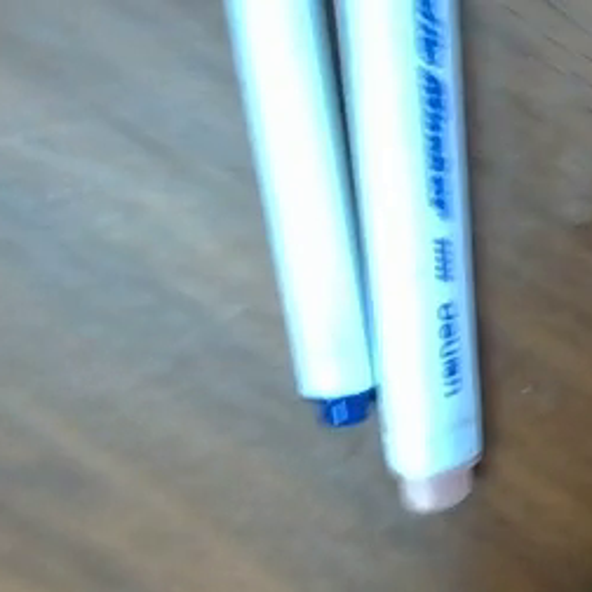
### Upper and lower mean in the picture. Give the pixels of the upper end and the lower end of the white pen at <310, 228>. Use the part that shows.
<271, 0> and <345, 425>

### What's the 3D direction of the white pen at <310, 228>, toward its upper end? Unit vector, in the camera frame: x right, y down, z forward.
x=-0.14, y=-0.97, z=-0.19

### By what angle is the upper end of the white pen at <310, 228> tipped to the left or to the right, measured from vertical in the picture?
10° to the left

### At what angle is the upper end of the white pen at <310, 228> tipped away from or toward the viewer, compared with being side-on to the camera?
8° toward the viewer

